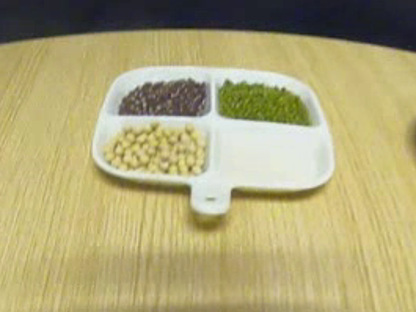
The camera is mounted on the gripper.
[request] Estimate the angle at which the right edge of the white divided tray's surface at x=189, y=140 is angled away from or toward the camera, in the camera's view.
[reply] toward the camera by 4 degrees
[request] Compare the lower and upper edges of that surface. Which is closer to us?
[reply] the lower edge
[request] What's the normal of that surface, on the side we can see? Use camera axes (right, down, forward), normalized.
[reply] x=-0.01, y=-0.78, z=-0.62
